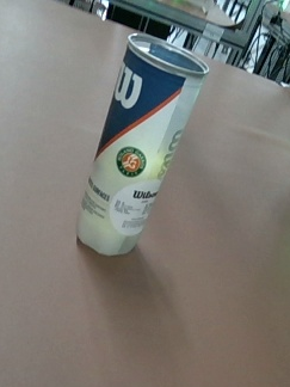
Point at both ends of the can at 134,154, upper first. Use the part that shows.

174,45 and 98,251

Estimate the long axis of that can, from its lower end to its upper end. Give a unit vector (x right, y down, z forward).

[0.34, -0.81, -0.48]

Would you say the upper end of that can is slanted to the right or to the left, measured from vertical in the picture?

right

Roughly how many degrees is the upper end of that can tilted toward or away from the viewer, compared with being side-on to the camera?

toward by 26 degrees

